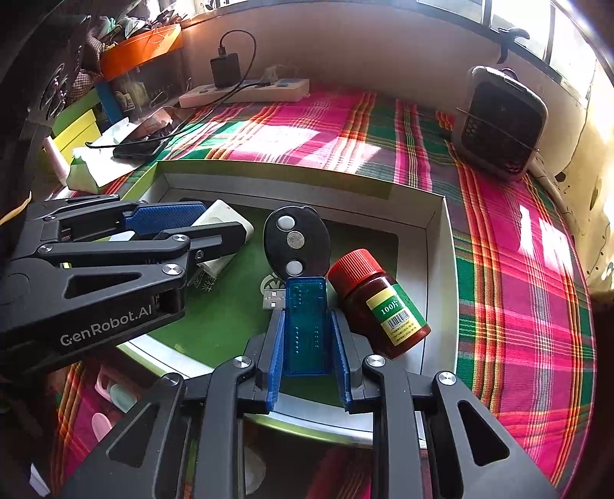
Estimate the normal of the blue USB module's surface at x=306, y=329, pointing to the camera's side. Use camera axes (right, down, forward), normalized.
(-0.08, -0.52, -0.85)
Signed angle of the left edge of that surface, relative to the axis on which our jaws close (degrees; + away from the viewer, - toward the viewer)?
5
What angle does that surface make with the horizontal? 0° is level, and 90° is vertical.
6°
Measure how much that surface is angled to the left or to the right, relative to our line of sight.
5° left
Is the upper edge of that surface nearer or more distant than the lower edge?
more distant
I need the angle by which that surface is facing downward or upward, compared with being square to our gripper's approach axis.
45° up
